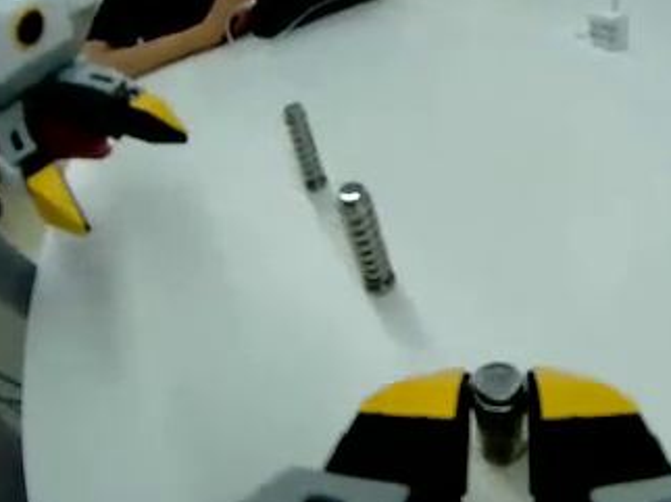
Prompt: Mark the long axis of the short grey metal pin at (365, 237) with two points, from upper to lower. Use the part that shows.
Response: (349, 182) and (383, 292)

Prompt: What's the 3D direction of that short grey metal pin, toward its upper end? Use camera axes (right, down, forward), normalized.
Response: (-0.26, -0.69, -0.67)

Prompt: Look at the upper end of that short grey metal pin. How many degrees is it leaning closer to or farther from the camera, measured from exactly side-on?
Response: 43 degrees closer to the camera

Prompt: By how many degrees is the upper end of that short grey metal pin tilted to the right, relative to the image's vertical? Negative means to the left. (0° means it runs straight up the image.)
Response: -17

